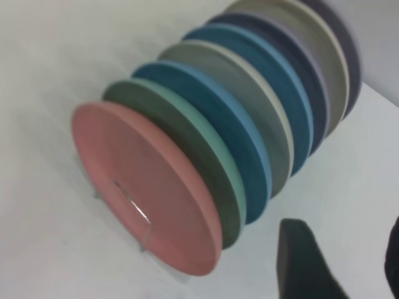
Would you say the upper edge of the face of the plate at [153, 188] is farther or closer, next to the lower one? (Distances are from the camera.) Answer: Closer.
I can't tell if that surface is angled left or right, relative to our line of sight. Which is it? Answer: Left.
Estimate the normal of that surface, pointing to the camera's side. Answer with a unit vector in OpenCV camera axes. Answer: (-0.68, 0.55, -0.49)
